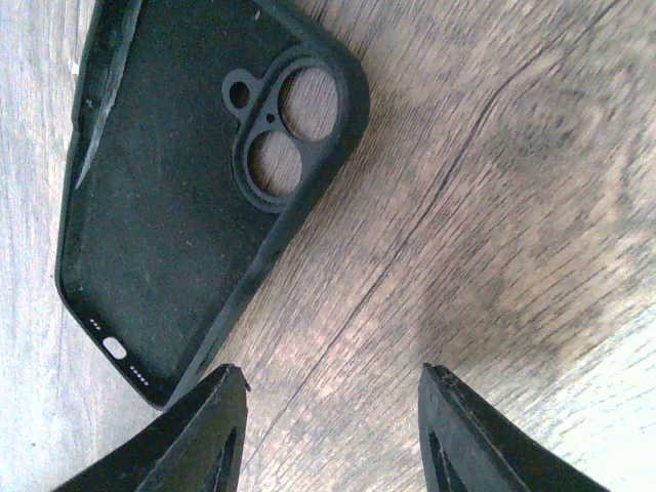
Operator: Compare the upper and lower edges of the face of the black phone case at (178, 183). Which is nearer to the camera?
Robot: upper
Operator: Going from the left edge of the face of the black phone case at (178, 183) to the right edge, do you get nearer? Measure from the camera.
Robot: yes
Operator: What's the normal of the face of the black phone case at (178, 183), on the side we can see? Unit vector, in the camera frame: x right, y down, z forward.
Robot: [-0.50, 0.27, -0.82]
